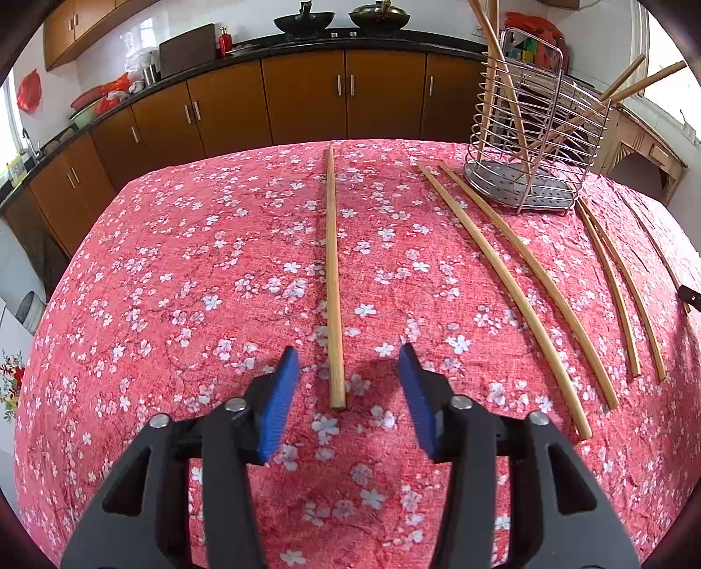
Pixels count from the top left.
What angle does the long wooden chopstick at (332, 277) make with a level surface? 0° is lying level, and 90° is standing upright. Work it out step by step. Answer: Ends: upper (330, 145); lower (338, 409)
Axis, lower to upper (right, down, forward): (-0.07, -0.79, 0.62)
Up: (-0.01, -0.61, -0.79)
Result: 0 deg
